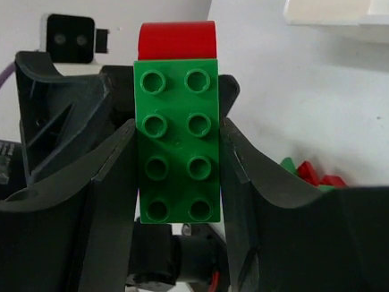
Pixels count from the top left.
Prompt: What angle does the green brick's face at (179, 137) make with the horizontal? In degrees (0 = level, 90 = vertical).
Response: 66°

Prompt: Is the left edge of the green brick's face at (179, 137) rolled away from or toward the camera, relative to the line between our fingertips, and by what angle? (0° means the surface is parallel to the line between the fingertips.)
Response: 2° away

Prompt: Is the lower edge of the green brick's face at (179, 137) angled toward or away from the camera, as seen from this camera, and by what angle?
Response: 10° away

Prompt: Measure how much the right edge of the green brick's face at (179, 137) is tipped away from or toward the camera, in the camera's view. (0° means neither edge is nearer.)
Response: 4° toward

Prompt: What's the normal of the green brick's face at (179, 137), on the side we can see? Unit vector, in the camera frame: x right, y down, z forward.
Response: x=-0.03, y=0.19, z=-0.98

